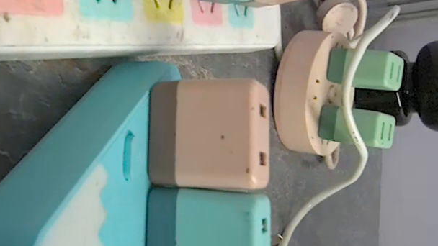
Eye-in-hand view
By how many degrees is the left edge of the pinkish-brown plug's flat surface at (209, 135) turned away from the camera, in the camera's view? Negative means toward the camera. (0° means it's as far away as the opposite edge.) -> 10
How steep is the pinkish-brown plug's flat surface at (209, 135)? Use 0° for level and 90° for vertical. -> 72°
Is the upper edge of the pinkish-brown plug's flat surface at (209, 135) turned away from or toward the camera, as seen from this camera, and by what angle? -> 4° away
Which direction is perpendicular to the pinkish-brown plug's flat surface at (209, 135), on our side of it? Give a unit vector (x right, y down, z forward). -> x=-0.16, y=-0.09, z=-0.98
